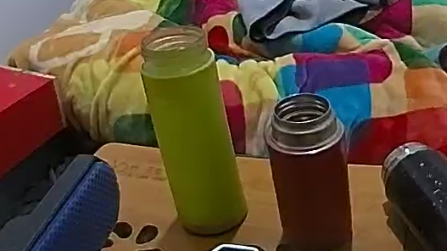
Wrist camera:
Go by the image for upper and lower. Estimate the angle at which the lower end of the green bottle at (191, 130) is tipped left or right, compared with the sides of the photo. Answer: 14 degrees right
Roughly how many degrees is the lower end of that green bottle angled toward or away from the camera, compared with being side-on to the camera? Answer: 30 degrees away from the camera
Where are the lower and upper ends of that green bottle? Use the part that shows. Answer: (219, 233) and (168, 26)
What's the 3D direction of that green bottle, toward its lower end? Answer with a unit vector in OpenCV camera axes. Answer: x=0.18, y=0.85, z=0.49
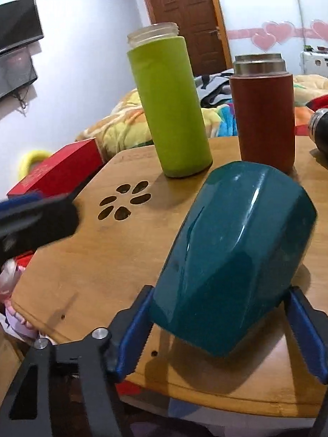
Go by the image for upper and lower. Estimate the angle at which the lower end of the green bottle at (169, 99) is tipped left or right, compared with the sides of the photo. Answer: 16 degrees right
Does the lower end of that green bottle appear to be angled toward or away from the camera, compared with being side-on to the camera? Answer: away from the camera
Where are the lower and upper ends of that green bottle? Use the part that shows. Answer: (192, 175) and (148, 25)
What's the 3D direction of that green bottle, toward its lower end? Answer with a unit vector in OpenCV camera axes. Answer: x=0.35, y=0.72, z=0.60
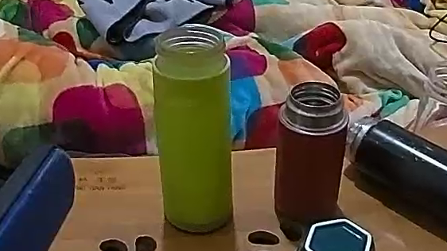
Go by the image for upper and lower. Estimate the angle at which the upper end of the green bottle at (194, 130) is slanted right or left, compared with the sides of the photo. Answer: 2 degrees left
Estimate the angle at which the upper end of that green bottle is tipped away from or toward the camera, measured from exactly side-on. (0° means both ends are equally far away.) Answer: 34 degrees toward the camera
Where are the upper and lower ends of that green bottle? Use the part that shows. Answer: (192, 26) and (199, 234)
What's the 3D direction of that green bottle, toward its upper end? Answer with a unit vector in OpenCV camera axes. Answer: x=0.00, y=-0.85, z=-0.53
